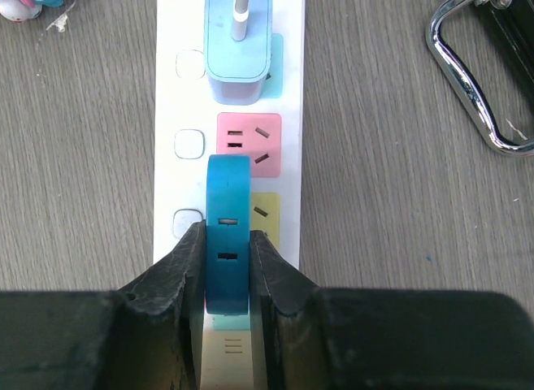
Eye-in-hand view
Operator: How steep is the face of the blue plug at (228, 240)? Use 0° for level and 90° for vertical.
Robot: 5°
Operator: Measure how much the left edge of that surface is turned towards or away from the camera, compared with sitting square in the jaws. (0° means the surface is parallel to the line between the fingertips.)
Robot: Away by 1°
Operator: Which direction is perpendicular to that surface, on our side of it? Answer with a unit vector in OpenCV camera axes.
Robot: (0.08, -0.04, -1.00)
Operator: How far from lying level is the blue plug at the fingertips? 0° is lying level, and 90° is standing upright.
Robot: 4°
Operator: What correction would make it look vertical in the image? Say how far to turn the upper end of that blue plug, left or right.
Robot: Turn it left by 1°
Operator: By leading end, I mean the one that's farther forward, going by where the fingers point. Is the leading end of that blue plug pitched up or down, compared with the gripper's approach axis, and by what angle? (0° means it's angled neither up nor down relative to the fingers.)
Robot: Up by 37°
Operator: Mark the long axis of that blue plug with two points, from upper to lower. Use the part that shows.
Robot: (229, 154) and (227, 314)
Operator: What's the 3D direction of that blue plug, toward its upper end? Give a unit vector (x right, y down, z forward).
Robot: (0.01, -1.00, 0.04)
